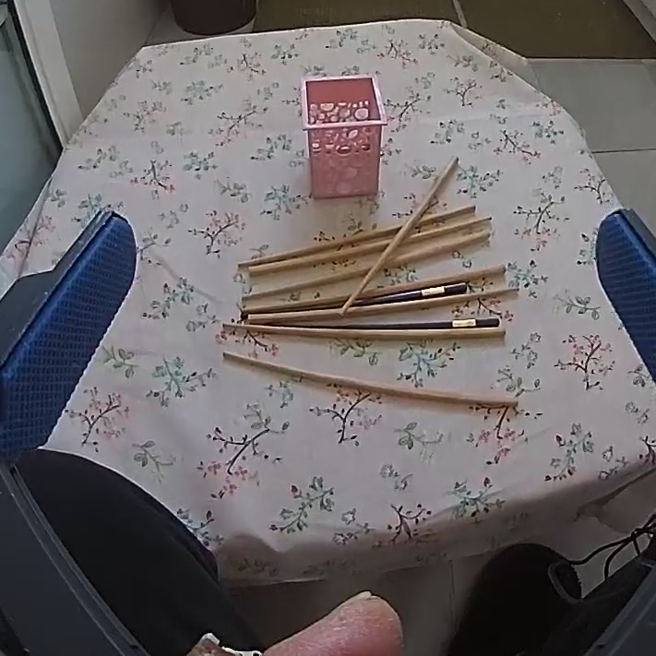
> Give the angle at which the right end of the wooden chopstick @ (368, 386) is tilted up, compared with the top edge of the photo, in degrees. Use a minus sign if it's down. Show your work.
Ends: right (518, 402); left (221, 355)
Result: -9
